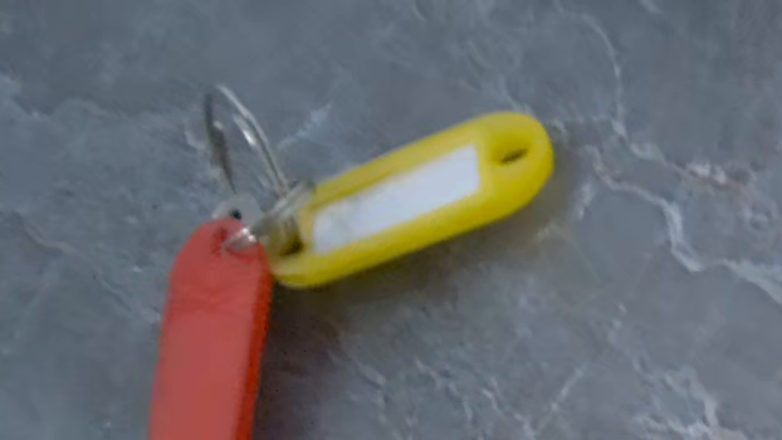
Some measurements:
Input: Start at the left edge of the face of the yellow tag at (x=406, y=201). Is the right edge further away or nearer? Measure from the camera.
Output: nearer
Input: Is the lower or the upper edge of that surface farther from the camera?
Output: upper
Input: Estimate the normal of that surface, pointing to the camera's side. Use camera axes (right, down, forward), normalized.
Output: (-0.49, -0.72, -0.49)
